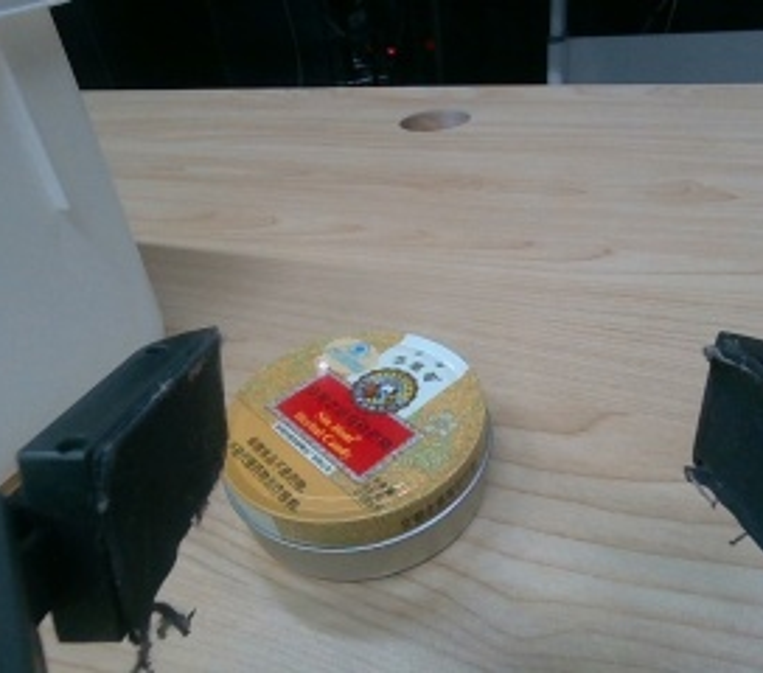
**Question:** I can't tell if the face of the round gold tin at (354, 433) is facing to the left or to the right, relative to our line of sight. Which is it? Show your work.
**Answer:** Normal (right, down, forward): [-0.13, -0.80, -0.59]
Result: Left

